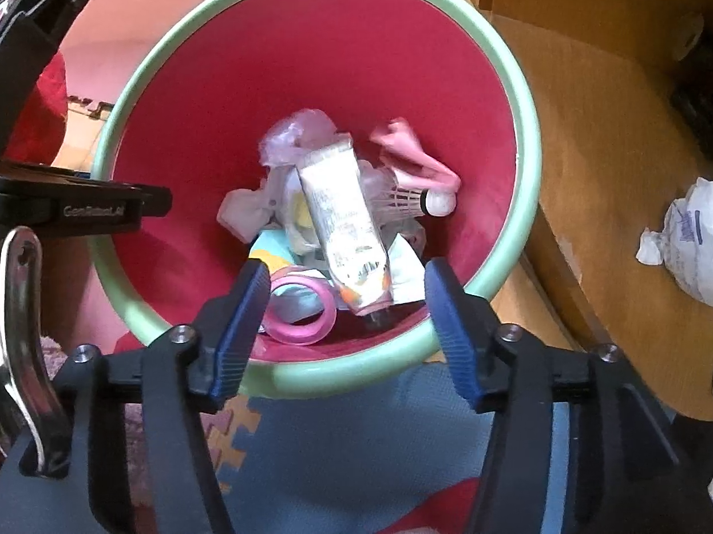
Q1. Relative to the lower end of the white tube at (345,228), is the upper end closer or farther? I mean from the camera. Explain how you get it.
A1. Ends: upper (320,143); lower (371,313)
Axis, lower to upper (right, down, forward): (-0.29, -0.94, 0.16)
Result: farther

